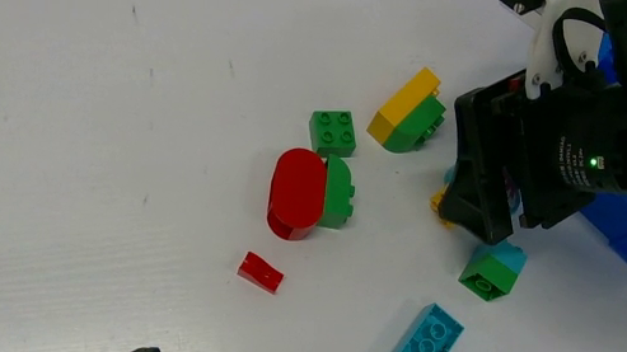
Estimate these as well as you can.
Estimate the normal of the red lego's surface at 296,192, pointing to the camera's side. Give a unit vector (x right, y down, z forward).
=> [0.20, -0.41, -0.89]
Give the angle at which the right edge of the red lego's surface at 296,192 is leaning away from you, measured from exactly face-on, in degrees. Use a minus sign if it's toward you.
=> 10
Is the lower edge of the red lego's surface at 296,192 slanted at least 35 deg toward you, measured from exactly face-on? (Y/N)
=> N
